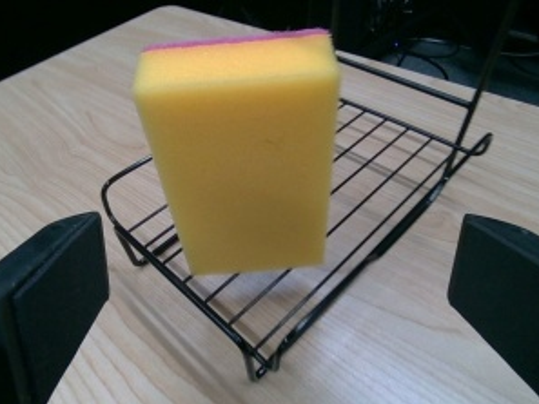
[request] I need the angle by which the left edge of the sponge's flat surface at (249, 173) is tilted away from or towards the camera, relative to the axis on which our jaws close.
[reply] 2° towards
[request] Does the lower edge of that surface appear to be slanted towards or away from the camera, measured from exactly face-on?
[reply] away
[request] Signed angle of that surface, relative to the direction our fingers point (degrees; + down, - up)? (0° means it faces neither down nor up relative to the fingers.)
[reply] 28
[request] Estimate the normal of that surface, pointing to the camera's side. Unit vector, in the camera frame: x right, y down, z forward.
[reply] (0.07, 0.69, -0.72)
